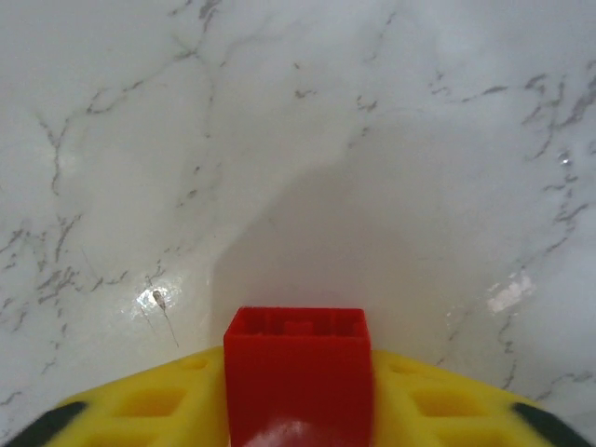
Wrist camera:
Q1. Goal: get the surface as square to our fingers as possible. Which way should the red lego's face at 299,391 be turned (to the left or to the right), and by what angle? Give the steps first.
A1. Normal (right, down, forward): x=-0.07, y=0.12, z=-0.99
Fingers: x=0.01, y=-0.41, z=0.91
Result: Turn it right by 3 deg.

